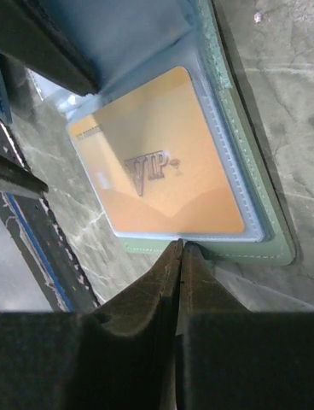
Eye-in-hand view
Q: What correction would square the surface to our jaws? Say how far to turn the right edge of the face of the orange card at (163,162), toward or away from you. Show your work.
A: Normal (right, down, forward): x=-0.71, y=0.41, z=-0.57
Line between the fingertips: x=0.99, y=0.00, z=-0.12
Result: turn it away from me by 40 deg
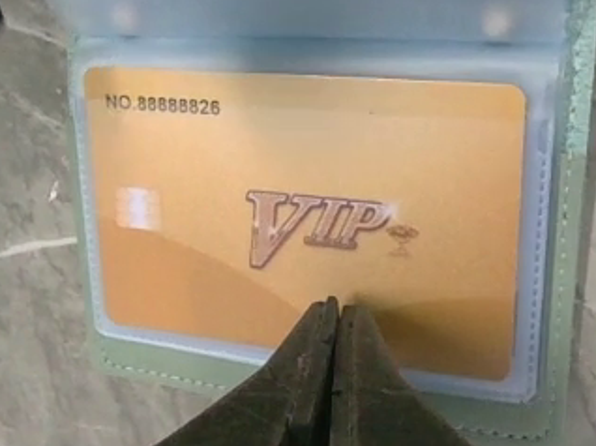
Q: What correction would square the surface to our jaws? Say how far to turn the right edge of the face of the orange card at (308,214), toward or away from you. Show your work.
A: Normal (right, down, forward): x=-0.40, y=0.27, z=-0.88
Line between the fingertips: x=1.00, y=0.00, z=-0.09
Result: turn it away from me by 18 deg
